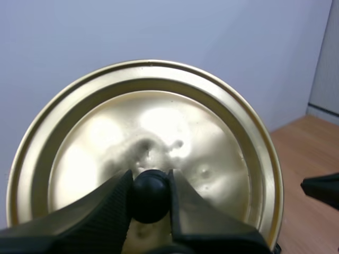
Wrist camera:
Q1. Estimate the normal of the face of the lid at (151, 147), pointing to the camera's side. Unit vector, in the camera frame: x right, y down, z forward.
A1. (0.07, -0.16, -0.98)

